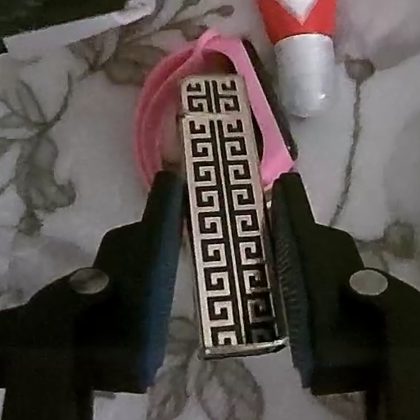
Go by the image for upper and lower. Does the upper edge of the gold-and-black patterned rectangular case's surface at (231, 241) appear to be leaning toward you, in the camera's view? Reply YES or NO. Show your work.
Normal (right, down, forward): x=0.03, y=-0.34, z=-0.94
Result: NO
